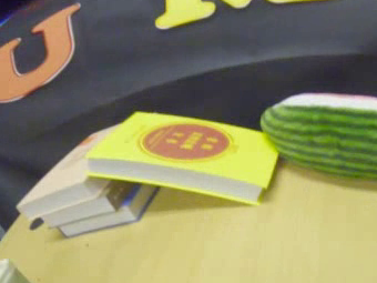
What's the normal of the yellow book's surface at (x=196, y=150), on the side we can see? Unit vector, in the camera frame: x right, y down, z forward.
(0.11, -0.86, -0.50)
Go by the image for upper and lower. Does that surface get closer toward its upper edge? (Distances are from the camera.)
Nope
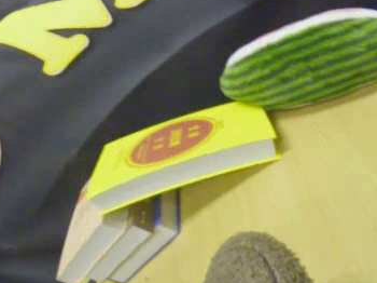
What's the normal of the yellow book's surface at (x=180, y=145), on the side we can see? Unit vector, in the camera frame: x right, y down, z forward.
(-0.34, -0.83, -0.44)
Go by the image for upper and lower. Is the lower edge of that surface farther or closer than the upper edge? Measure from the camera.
Closer
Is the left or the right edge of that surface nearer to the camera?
The right edge
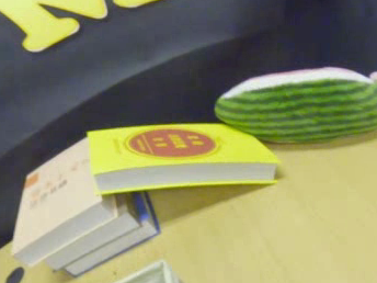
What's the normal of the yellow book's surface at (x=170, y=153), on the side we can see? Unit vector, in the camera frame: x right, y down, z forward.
(0.03, -0.92, -0.40)
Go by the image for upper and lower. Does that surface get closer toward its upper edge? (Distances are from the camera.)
Nope
